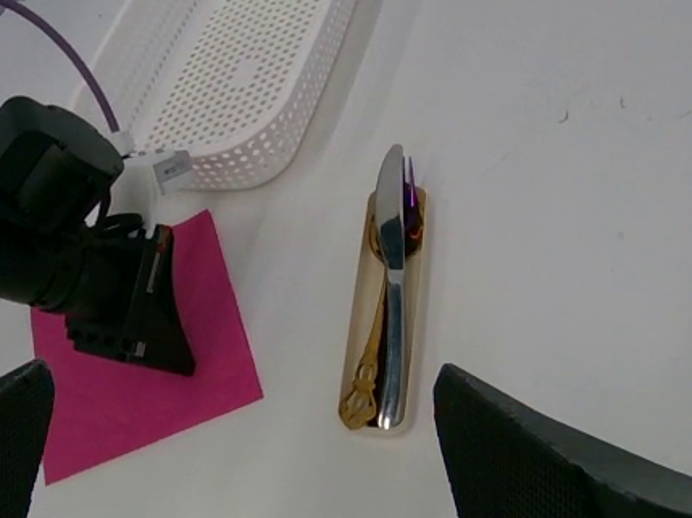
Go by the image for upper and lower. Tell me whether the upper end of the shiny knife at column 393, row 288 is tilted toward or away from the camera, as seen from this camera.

Away

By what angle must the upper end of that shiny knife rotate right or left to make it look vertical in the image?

Turn it 2 deg right

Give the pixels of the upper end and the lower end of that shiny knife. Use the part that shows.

column 387, row 146 and column 397, row 430

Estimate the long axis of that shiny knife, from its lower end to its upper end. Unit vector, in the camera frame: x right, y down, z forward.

[-0.01, -0.92, 0.40]

